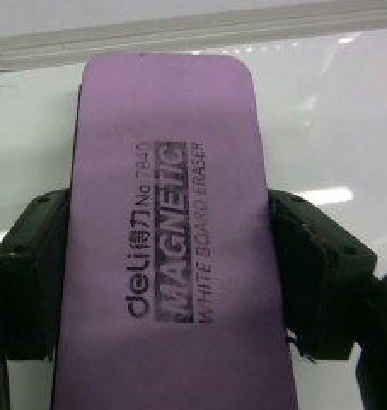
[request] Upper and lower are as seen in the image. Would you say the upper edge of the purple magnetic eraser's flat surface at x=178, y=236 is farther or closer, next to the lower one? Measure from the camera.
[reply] farther
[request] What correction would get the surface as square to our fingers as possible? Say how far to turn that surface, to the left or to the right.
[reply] turn it left by 2 degrees
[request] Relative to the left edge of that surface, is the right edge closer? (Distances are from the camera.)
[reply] no
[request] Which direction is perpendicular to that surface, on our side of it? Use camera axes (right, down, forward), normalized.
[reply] x=0.18, y=-0.33, z=-0.93
